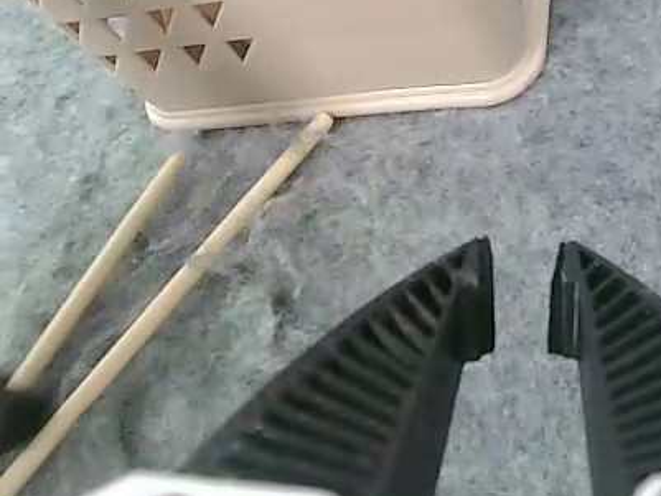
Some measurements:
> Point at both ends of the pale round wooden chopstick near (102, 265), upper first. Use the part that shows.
(181, 154) and (16, 391)
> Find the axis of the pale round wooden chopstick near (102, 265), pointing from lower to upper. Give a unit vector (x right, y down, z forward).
(0.45, -0.86, 0.22)
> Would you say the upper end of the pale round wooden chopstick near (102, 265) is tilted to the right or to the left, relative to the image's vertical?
Right
